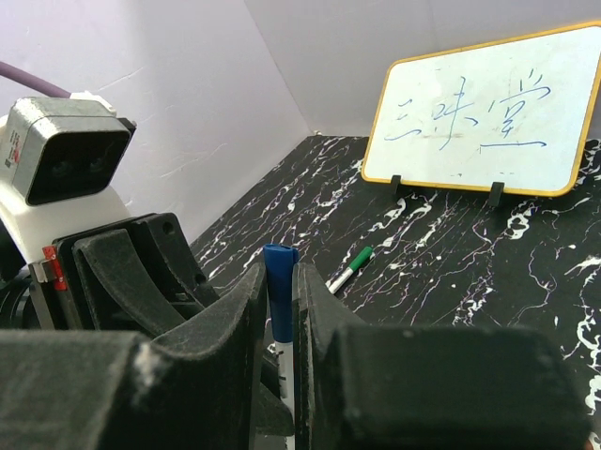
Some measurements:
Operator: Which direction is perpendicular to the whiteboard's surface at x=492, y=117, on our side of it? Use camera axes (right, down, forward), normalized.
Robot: [-0.69, -0.24, -0.69]
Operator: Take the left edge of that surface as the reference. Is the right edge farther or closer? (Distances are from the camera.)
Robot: closer
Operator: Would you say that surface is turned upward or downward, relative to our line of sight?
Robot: upward
